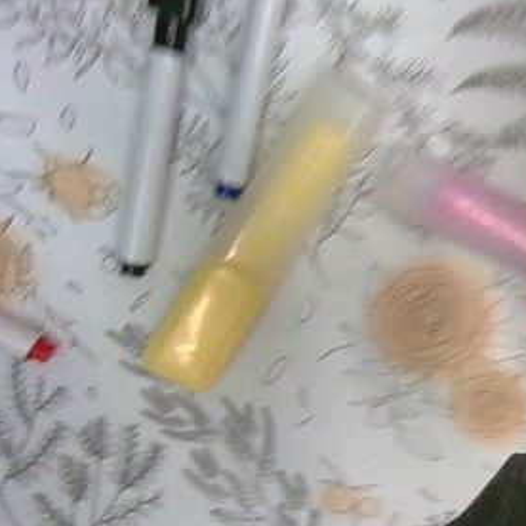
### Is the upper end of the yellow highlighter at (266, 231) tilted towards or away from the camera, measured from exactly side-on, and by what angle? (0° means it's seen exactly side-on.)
towards the camera by 4 degrees

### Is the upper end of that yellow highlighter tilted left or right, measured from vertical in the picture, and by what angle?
right by 33 degrees

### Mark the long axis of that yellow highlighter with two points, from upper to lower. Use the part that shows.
(361, 87) and (169, 381)

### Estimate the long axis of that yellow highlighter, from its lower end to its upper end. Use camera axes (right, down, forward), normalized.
(0.52, -0.85, -0.09)

